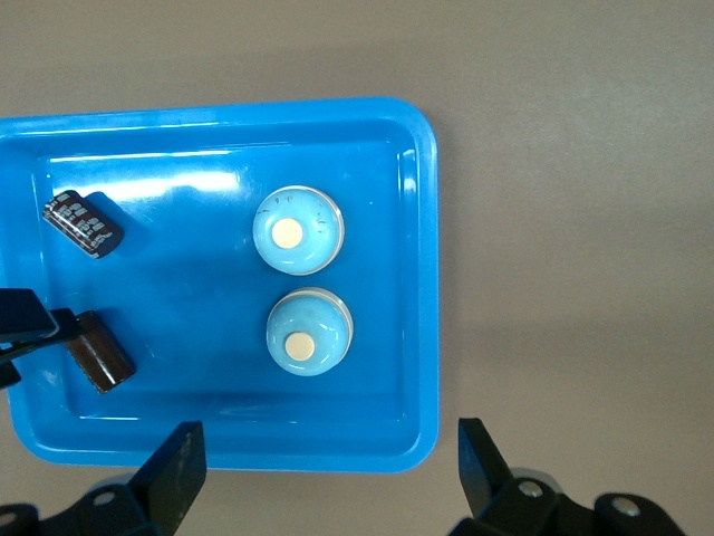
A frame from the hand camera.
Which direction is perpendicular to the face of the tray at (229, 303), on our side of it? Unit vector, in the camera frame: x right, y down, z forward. x=-0.09, y=0.16, z=-0.98
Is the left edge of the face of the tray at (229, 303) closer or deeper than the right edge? Deeper
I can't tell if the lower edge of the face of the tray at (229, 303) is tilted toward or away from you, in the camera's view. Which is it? Away from me
